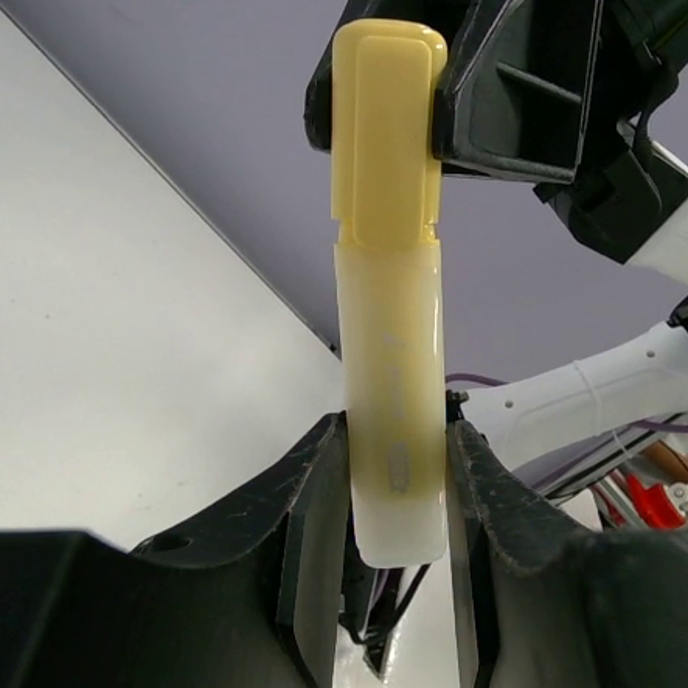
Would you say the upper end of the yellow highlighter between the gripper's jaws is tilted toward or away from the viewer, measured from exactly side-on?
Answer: toward
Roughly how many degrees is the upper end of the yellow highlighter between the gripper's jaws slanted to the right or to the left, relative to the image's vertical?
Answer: left by 3°
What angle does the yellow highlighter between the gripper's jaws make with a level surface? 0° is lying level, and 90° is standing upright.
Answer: 38°
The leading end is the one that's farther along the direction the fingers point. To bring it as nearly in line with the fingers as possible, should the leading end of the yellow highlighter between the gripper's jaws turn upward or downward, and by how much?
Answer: turn it down by 58°
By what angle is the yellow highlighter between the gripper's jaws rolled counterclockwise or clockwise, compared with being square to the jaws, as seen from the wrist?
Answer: CCW by 1°
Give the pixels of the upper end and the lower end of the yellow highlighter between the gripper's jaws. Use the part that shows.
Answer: [377, 19] and [402, 567]
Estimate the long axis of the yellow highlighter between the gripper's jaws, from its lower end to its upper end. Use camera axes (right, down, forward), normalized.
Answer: (-0.07, -0.96, -0.28)
